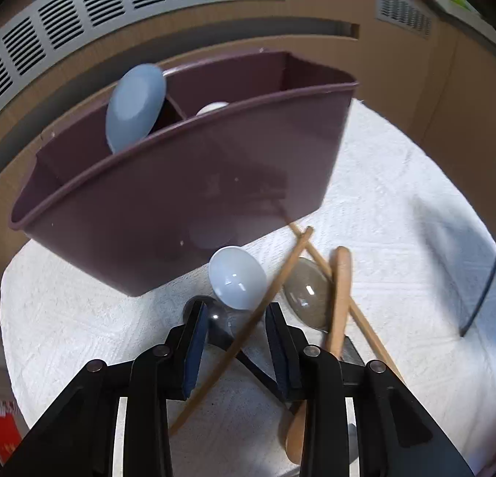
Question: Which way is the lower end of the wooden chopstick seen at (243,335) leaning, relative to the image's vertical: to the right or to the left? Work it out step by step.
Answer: Ends: lower (167,434); upper (310,226)
Result: to the left

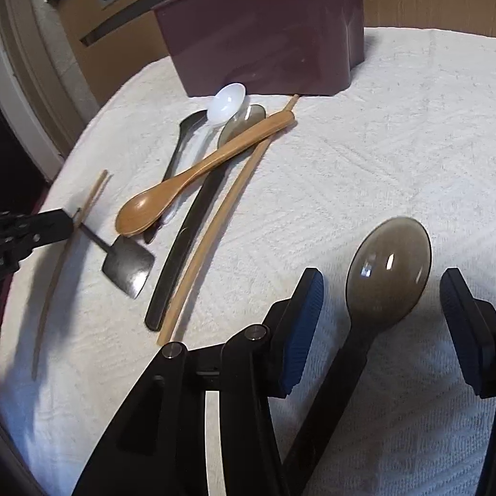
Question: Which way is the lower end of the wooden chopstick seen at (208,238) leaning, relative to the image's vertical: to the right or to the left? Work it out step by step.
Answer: Ends: lower (161,346); upper (270,136)
Result: to the left

